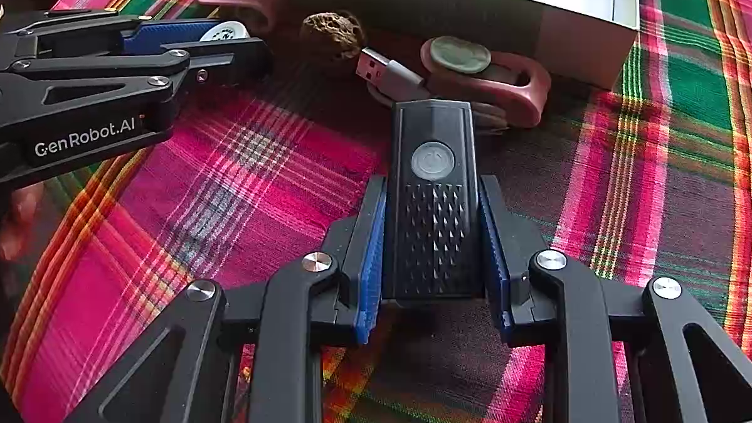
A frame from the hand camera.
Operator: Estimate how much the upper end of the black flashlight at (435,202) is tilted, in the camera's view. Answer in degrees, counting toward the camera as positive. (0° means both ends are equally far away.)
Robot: -24
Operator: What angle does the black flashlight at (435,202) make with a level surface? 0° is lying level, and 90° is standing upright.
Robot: 0°
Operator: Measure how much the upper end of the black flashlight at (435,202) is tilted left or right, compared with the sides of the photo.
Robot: right by 2°
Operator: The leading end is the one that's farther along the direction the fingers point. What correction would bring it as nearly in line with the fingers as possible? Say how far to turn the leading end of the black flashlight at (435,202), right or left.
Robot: turn it left by 3°
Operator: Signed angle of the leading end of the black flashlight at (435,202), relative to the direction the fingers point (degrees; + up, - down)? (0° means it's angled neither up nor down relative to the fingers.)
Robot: 37
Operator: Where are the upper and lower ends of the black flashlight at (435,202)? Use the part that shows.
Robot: (439,100) and (431,304)
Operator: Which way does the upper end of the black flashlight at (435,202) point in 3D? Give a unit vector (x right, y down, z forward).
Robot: [0.11, -0.93, 0.34]
